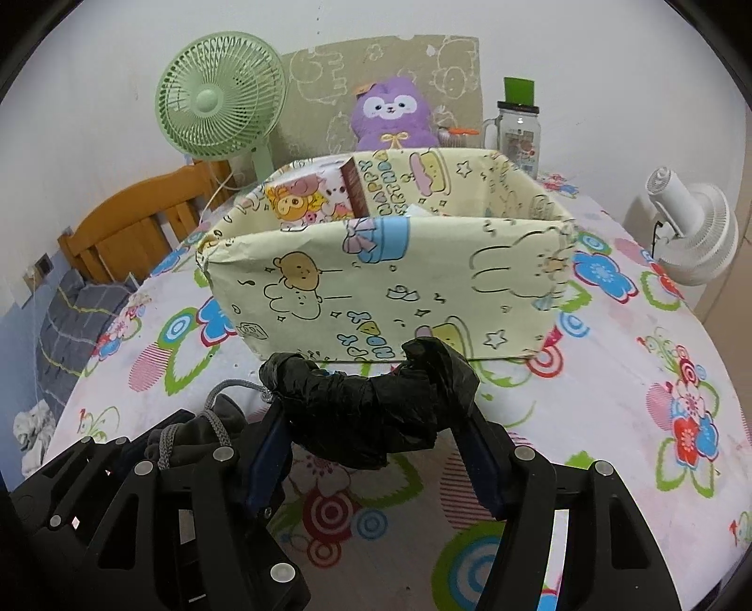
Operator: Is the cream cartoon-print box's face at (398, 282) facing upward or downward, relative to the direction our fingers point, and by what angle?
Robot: 32° down
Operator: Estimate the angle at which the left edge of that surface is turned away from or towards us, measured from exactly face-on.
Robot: 1° away
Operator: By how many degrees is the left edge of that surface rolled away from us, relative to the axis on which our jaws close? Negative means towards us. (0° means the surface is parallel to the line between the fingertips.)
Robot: 4
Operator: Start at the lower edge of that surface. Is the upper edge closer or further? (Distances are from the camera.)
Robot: closer
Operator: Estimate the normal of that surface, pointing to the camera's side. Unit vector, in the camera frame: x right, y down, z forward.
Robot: (-0.07, 0.69, -0.72)
